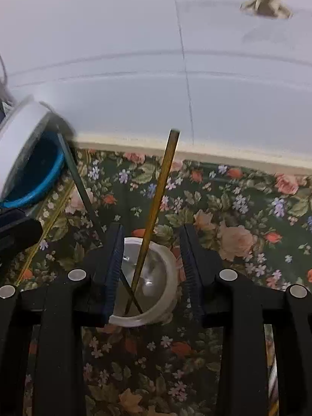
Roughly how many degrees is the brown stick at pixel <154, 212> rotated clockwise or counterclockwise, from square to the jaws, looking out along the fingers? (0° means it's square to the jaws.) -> clockwise by 13°
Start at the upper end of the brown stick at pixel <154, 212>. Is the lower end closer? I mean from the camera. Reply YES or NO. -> NO
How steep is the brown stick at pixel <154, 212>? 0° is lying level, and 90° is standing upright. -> 49°
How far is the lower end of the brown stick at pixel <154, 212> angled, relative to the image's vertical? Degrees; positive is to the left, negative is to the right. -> 15
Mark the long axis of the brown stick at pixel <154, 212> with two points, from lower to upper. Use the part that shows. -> <131, 293> and <175, 130>
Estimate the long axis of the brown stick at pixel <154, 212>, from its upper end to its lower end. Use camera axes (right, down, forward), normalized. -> [-0.24, 0.88, 0.41]
